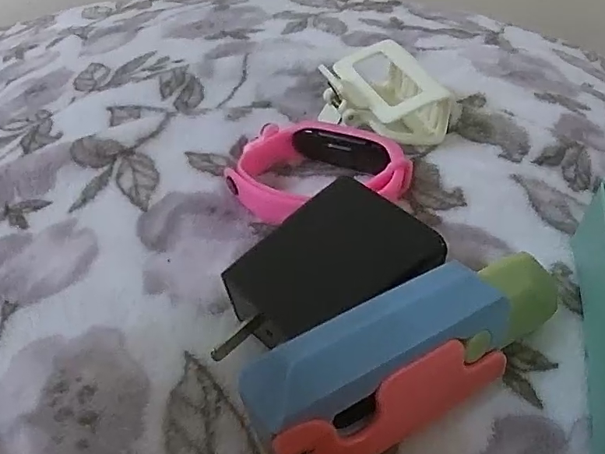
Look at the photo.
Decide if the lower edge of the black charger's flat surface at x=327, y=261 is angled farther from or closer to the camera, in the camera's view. Closer to the camera.
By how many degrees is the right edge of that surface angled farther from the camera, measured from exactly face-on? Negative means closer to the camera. -8
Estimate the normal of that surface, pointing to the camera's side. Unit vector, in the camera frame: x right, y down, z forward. [-0.16, -0.65, -0.74]
